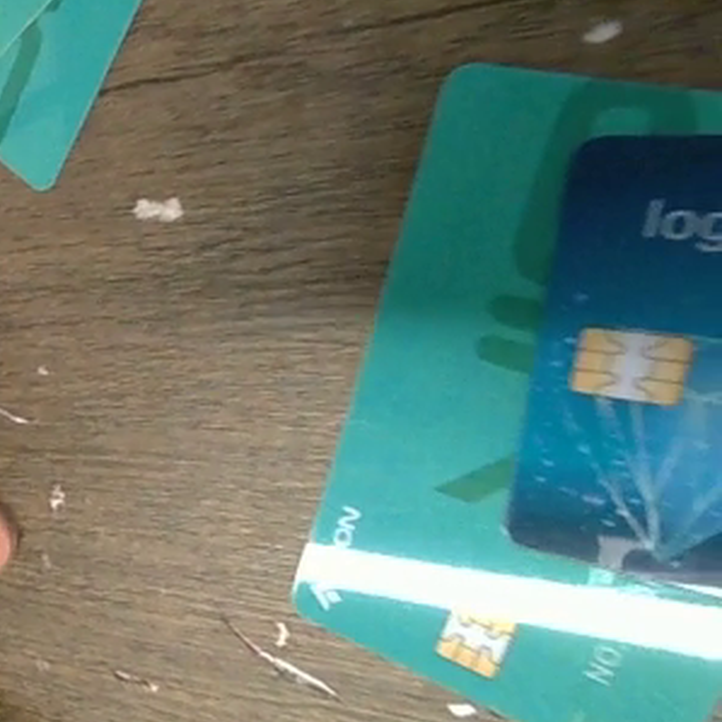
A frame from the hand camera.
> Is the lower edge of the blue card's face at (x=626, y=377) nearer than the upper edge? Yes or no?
no
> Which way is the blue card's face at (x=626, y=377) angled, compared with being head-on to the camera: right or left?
left
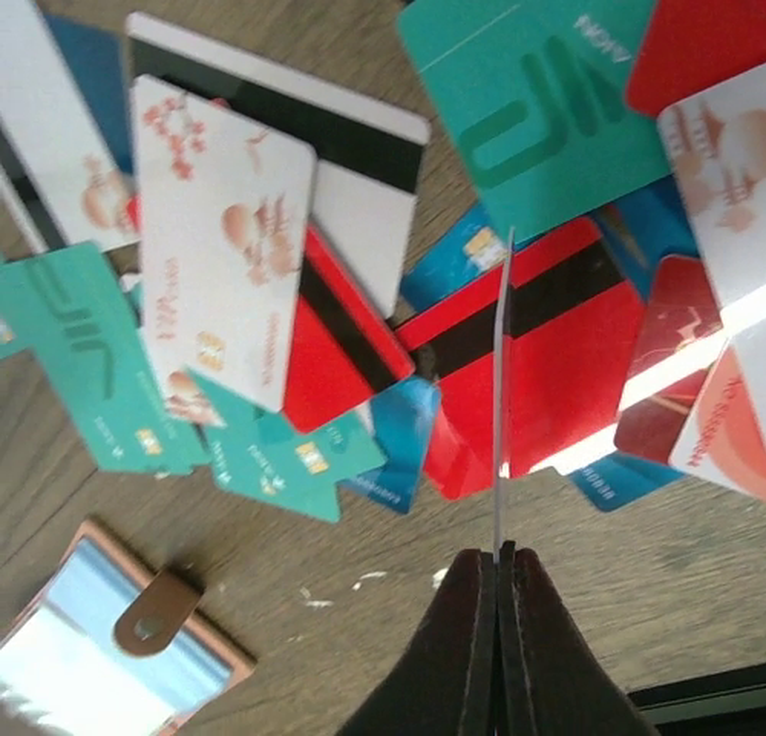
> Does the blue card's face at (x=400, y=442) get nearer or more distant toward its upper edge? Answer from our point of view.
nearer
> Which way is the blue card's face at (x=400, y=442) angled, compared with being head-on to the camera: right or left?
left
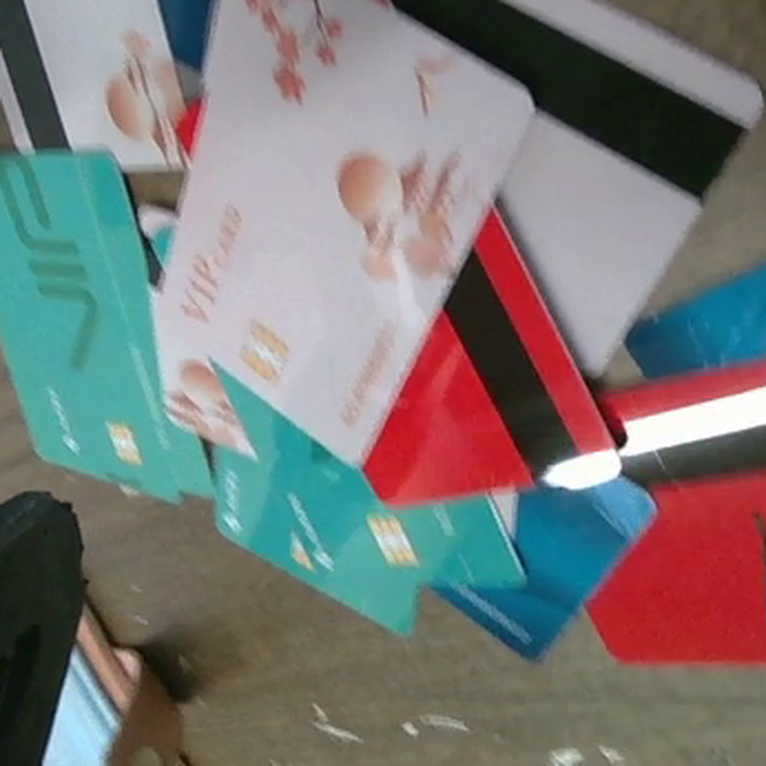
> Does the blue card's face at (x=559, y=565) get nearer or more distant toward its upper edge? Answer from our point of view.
nearer
